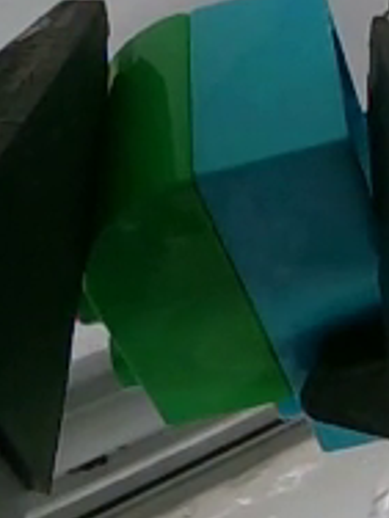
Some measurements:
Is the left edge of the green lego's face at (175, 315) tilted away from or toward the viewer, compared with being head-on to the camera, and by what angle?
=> away from the viewer by 3 degrees
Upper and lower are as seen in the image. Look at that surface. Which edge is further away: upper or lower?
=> the lower edge
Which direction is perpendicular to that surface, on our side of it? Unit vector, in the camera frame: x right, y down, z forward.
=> (-0.02, 0.71, -0.70)
